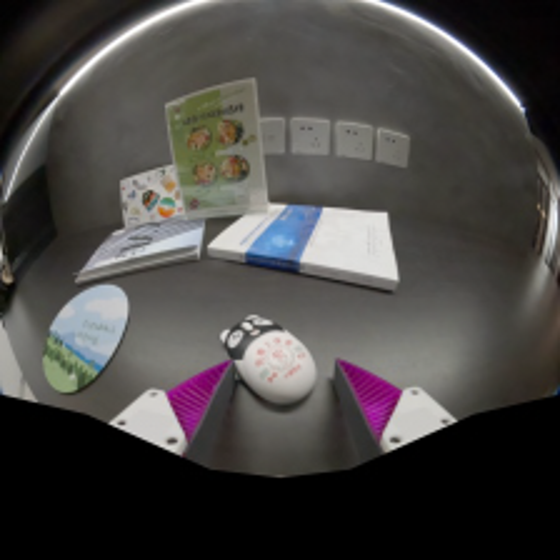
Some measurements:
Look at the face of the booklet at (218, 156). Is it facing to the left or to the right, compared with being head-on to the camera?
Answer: To the left.
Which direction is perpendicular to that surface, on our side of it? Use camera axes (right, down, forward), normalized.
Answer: (-0.11, 0.60, -0.80)
